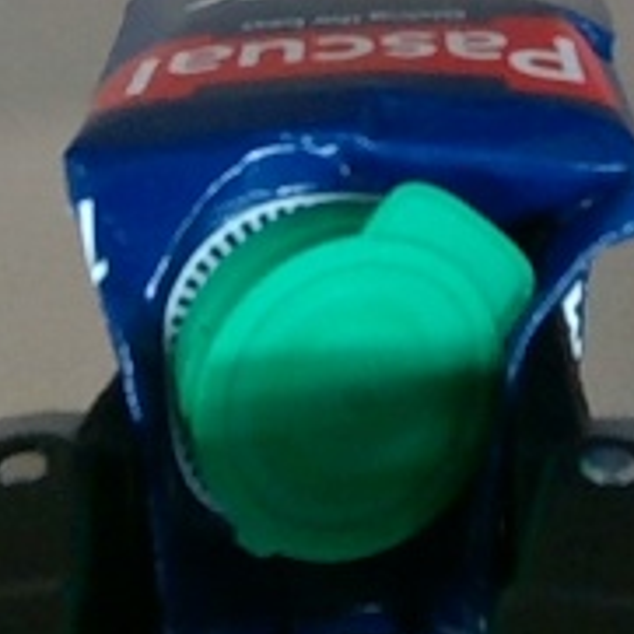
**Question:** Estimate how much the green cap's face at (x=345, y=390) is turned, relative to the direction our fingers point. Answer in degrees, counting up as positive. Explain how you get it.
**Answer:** Normal (right, down, forward): x=0.05, y=0.37, z=-0.93
Fingers: x=0.09, y=-0.38, z=0.92
Result: 0

